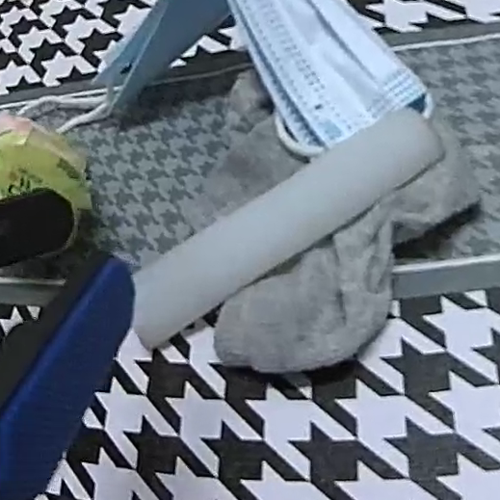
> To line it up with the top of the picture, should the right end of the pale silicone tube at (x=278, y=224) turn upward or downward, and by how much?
Turn it 33° down
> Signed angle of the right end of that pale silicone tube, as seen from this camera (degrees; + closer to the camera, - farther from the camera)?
0
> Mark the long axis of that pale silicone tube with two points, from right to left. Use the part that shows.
(x=429, y=124) and (x=126, y=319)
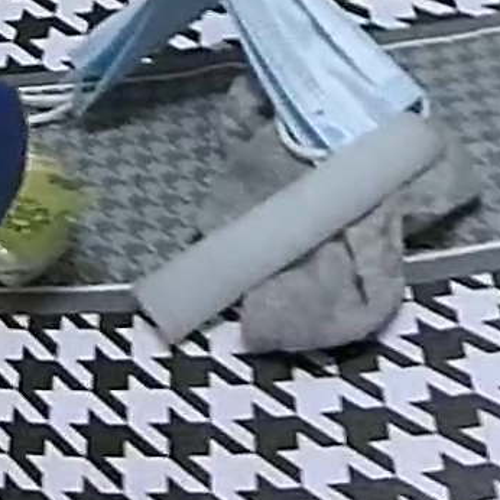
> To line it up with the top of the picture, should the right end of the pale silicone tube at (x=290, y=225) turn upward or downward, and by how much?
Turn it 35° down
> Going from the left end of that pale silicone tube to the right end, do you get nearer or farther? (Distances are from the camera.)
Farther
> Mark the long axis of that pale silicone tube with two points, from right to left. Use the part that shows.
(x=431, y=123) and (x=147, y=320)
